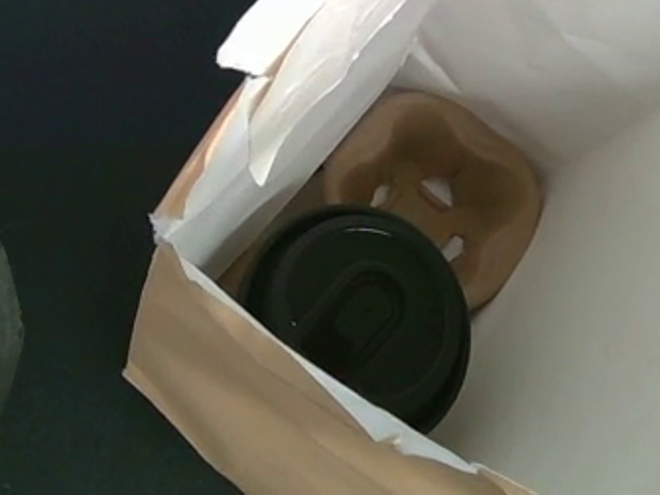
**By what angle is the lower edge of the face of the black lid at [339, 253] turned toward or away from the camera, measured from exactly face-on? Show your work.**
Normal (right, down, forward): (0.21, -0.30, -0.93)
Result: 18° toward the camera

